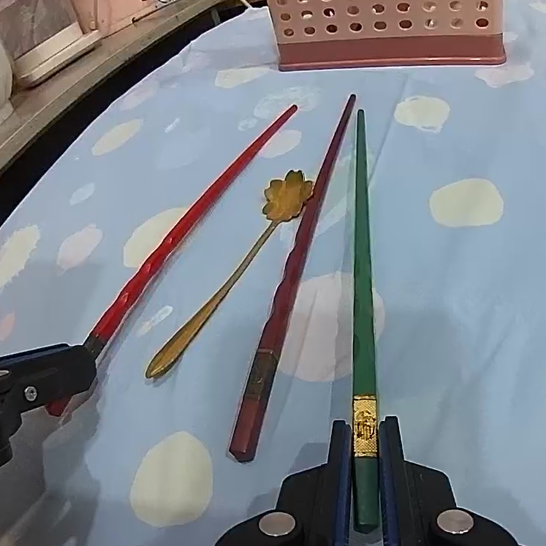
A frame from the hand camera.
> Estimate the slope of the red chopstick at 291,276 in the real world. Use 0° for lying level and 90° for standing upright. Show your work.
Ends: upper 354,94; lower 239,461
Axis, lower to upper (right, down, forward): [0.26, -0.74, 0.62]
Up: [-0.31, -0.66, -0.68]
Result: 1°
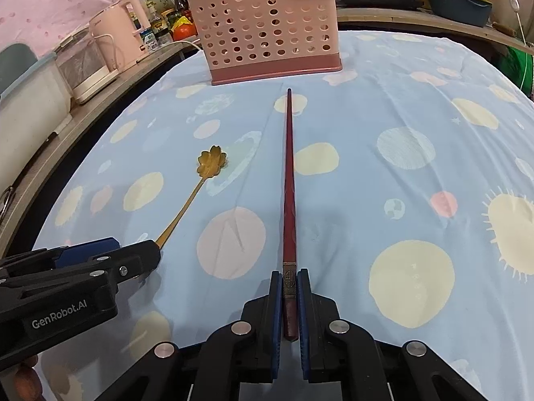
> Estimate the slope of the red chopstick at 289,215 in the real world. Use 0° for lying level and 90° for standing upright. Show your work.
Ends: lower 290,341; upper 289,89
Axis, upper to lower (right, down, forward): [-0.05, 0.75, -0.66]
Up: [-0.24, -0.63, -0.74]
Result: 2°
